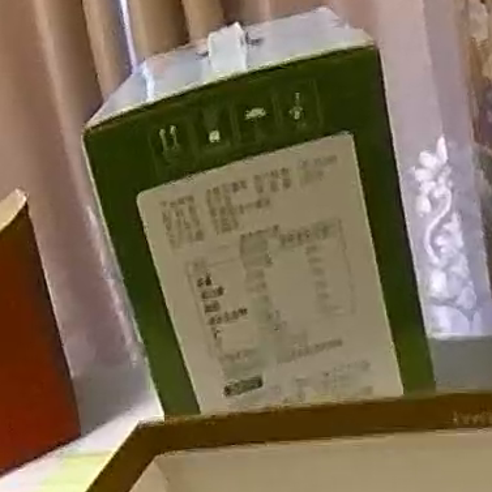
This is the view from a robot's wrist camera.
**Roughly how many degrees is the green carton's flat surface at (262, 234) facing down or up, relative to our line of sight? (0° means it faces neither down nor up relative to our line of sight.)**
down by 16 deg

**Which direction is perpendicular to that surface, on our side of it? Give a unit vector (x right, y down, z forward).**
(0.00, 0.28, -0.96)

